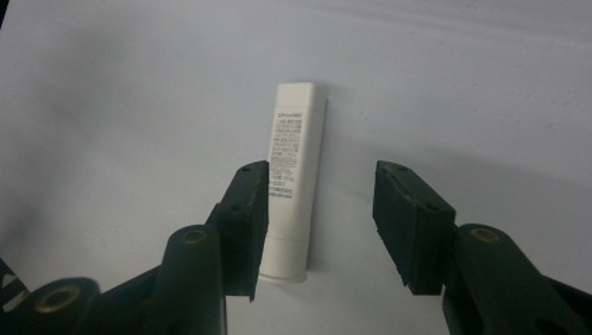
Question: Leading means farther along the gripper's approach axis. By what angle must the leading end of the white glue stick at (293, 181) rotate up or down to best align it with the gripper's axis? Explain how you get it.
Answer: Ends: upper (299, 82); lower (287, 282)
Axis, lower to upper (right, down, forward): [0.06, -0.99, 0.12]
Fingers: [-0.01, -0.31, 0.95]
Result: turn it down by 65°

